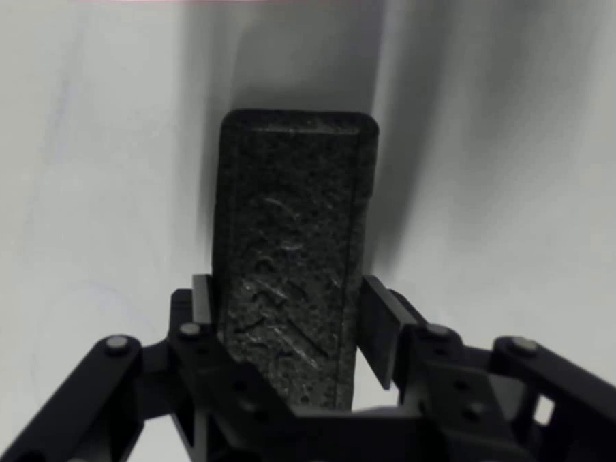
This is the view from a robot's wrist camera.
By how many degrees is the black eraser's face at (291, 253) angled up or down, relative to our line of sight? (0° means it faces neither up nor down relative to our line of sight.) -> Down by 7°.
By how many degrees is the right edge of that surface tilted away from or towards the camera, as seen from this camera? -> Away from the camera by 7°.
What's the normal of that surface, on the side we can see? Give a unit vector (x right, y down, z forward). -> [0.16, 0.08, -0.98]
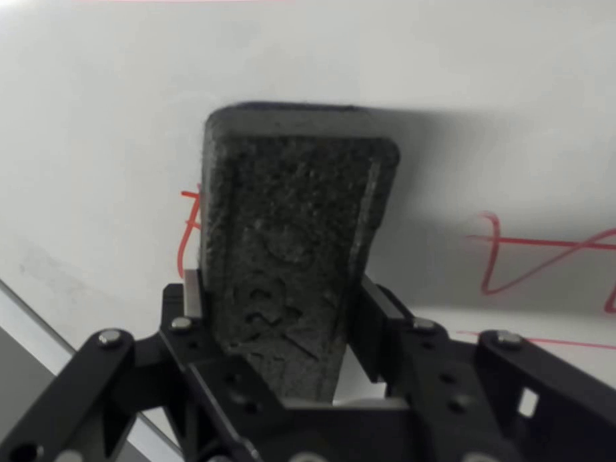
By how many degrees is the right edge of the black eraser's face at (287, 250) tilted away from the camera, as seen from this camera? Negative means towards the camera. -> 11
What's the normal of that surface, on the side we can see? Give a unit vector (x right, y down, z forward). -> [0.21, 0.42, -0.88]
